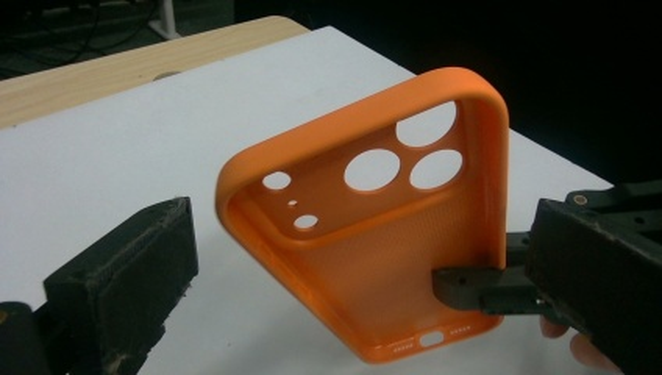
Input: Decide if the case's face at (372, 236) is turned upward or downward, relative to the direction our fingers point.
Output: downward
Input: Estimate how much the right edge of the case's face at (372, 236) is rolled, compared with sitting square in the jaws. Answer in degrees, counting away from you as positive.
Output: 6
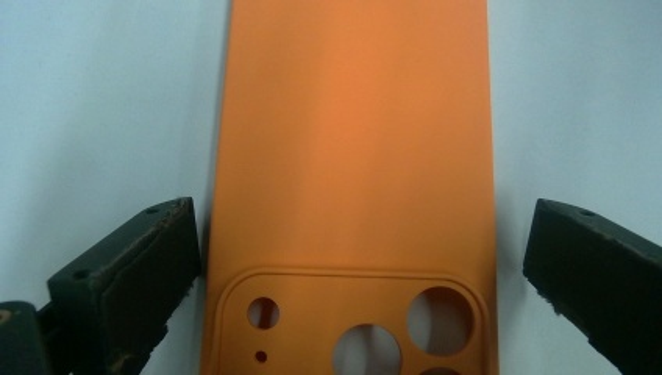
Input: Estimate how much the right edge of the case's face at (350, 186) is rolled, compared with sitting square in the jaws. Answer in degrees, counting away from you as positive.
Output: 2
